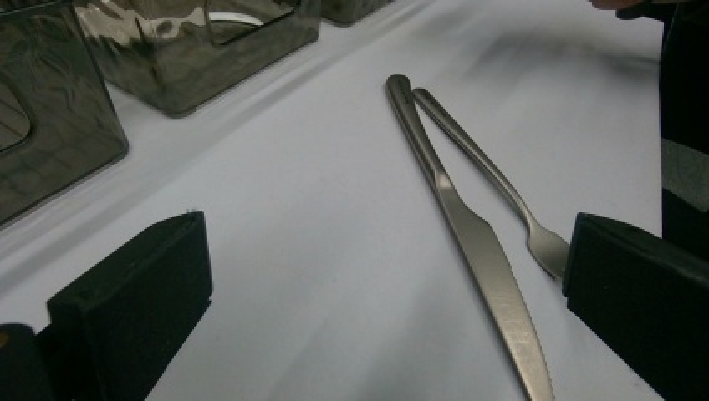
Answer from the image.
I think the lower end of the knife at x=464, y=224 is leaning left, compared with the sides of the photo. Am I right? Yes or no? no
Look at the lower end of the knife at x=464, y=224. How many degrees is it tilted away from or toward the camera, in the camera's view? 32 degrees toward the camera
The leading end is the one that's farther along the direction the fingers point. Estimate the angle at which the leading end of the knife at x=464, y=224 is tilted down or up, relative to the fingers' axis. 35 degrees up
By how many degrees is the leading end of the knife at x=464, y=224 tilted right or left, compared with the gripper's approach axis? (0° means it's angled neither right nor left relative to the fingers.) 17 degrees left
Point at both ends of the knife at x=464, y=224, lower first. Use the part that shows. x=554, y=397 and x=387, y=78
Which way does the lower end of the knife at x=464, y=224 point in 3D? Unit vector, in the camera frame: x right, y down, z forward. [0.25, 0.77, -0.59]
